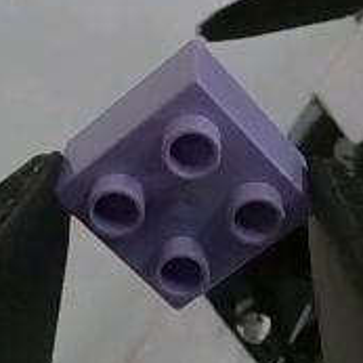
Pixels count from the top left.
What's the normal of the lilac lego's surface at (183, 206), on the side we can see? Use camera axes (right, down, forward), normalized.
[-0.03, 0.50, -0.87]
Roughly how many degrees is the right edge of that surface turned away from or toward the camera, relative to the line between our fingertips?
1° away
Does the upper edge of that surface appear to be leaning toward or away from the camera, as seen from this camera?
toward
